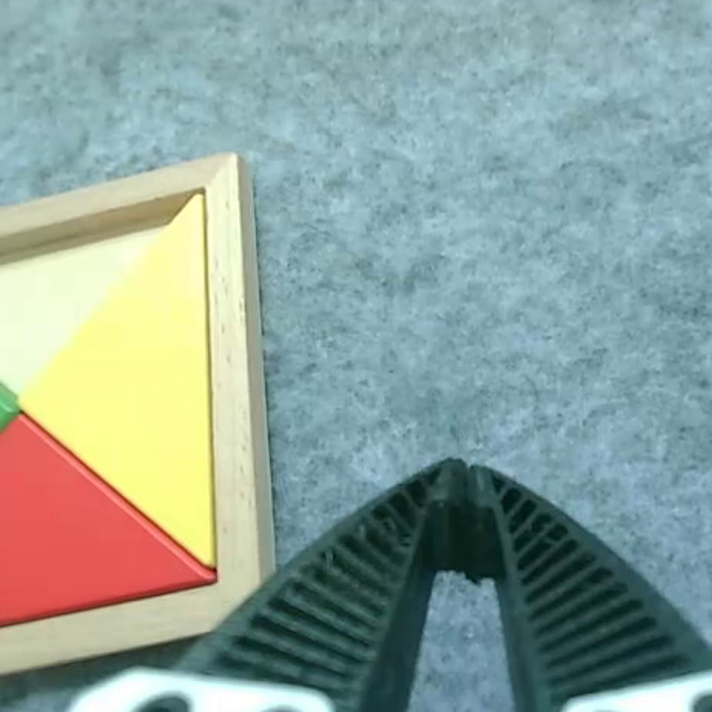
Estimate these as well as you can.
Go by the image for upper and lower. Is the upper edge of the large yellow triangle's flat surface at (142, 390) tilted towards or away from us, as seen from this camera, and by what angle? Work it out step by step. Normal (right, down, forward): [-0.33, -0.33, -0.88]
Result: Away by 21°
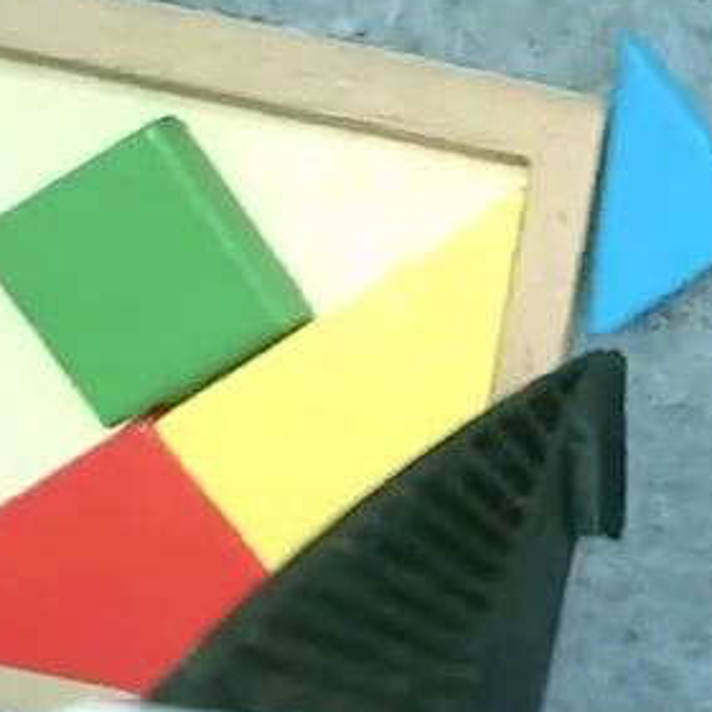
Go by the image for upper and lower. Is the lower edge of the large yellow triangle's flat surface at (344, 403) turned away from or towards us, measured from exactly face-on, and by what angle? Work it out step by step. Normal (right, down, forward): [-0.28, 0.37, -0.89]
Result: Away by 25°
